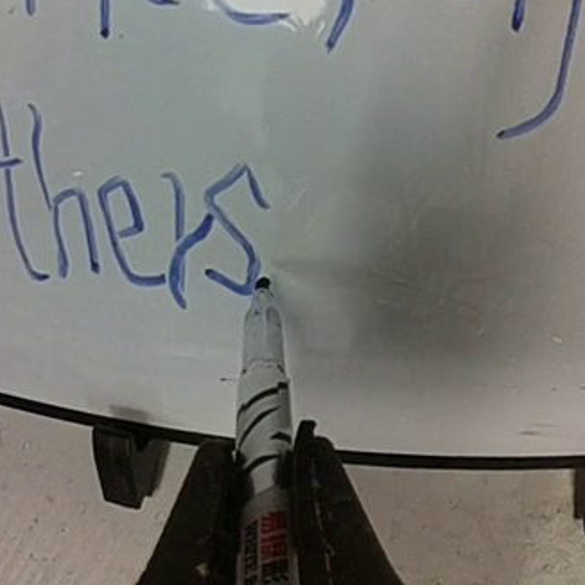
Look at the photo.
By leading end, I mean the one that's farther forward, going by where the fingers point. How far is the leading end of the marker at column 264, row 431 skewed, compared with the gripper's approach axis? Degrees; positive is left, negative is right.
0
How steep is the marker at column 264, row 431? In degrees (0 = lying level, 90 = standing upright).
38°
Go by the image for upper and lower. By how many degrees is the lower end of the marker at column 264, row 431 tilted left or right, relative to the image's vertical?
0°
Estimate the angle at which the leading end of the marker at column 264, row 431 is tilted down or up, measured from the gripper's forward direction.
10° down
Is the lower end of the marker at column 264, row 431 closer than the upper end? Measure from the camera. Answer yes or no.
yes
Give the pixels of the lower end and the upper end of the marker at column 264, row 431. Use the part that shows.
column 264, row 584 and column 264, row 279
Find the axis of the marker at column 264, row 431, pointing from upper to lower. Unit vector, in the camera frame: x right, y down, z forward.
[0.04, 0.48, -0.88]
